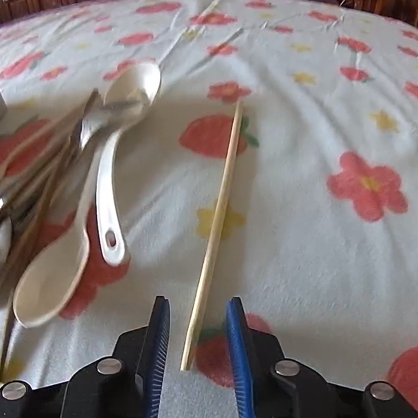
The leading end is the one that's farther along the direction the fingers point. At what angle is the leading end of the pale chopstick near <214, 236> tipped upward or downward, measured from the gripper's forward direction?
upward by 42 degrees
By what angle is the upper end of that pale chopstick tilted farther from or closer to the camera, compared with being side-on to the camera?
farther from the camera by 40 degrees
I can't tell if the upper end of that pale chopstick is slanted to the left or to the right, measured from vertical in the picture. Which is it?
to the right
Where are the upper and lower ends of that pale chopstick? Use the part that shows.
<241, 101> and <184, 371>
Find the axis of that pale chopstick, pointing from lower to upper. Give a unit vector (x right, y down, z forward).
(0.18, -0.78, 0.60)
